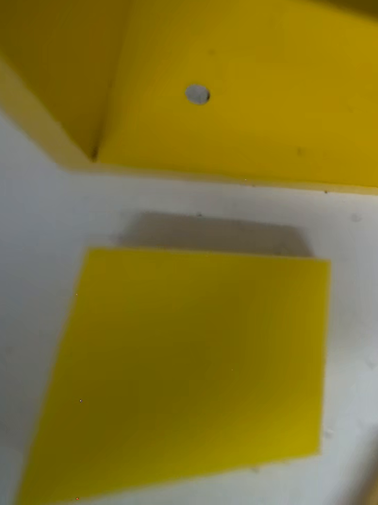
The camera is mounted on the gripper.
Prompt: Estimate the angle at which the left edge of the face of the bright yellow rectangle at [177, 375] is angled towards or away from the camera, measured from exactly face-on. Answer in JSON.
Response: {"direction": "away", "degrees": 6}

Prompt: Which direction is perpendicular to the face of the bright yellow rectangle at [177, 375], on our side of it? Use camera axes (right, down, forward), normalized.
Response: x=-0.09, y=-0.16, z=-0.98

